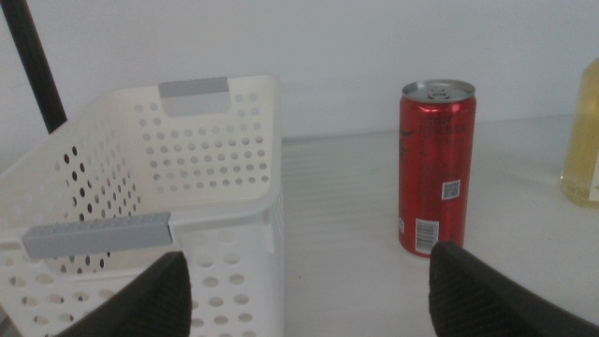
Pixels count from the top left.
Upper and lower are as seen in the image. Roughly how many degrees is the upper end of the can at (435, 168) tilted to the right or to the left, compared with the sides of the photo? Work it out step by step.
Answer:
Ends: upper (440, 80); lower (431, 257)
Result: to the right by 3 deg
